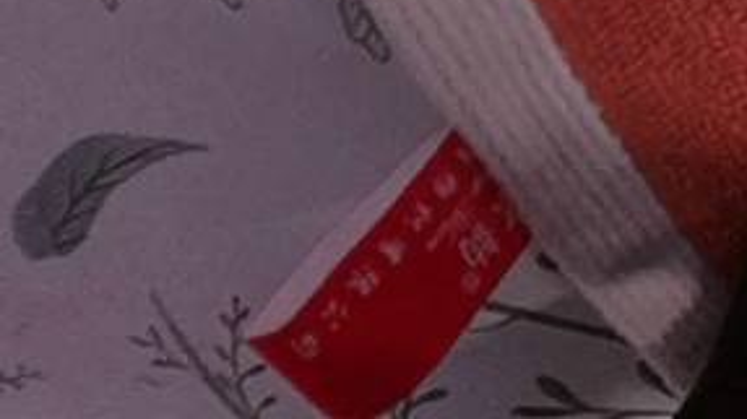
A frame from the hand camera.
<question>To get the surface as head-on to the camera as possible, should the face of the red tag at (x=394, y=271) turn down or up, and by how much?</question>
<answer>Turn it up by 31 degrees</answer>
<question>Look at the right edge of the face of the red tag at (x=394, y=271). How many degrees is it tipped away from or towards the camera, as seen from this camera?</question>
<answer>Towards by 2 degrees</answer>
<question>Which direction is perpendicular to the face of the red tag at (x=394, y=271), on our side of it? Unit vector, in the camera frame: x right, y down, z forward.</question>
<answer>x=-0.05, y=0.46, z=-0.89</answer>
